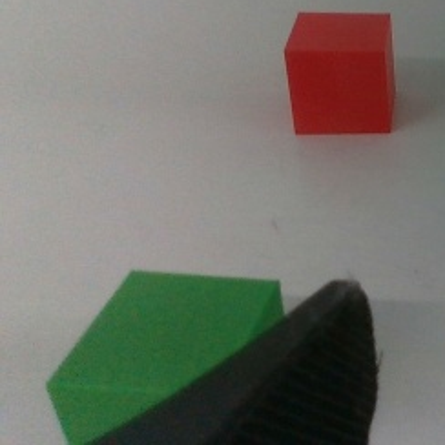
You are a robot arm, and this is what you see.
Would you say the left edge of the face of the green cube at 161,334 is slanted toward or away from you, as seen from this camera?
Away from me
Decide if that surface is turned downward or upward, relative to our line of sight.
Upward
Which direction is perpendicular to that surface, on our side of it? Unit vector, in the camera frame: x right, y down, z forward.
x=-0.18, y=-0.77, z=-0.62
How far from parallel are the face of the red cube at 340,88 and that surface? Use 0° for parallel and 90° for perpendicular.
89°
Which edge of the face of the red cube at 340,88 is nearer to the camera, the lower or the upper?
The upper edge
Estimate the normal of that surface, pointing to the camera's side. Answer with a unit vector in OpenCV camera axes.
x=-0.15, y=0.63, z=-0.76
